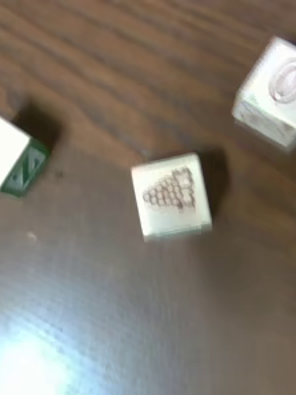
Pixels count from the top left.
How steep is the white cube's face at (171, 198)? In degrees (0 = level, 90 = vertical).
1°
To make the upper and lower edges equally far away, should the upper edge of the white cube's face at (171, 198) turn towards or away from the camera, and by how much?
turn it towards the camera by 6°
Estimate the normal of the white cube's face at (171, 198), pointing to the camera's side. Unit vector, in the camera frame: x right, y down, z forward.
x=-0.09, y=-0.11, z=-0.99
